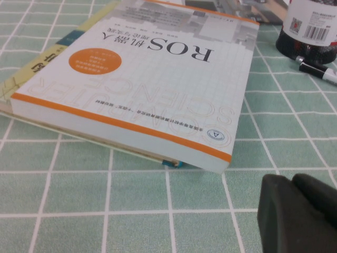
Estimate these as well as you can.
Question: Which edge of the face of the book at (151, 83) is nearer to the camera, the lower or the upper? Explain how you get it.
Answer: Normal (right, down, forward): (0.09, -0.74, -0.67)
Result: lower

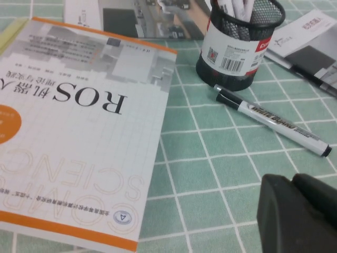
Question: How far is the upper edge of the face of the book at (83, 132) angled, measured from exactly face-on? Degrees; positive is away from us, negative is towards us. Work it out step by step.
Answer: Normal (right, down, forward): (0.18, -0.65, -0.74)
Result: 40

